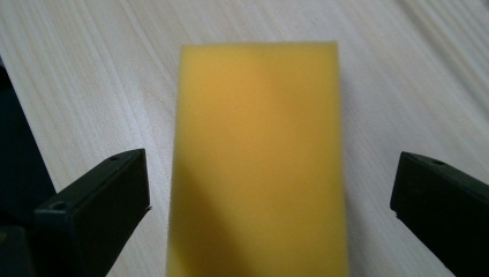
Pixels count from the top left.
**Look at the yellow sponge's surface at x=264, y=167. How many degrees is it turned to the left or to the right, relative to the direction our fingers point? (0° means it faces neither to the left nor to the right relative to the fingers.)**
Left by 6 degrees.

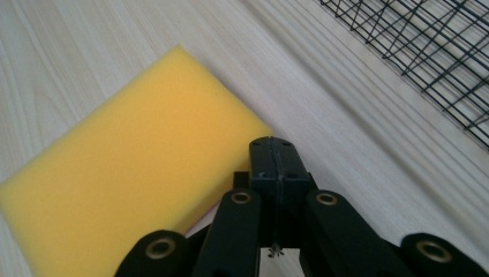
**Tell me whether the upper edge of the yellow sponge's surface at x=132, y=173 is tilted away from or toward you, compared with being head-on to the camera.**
Away.

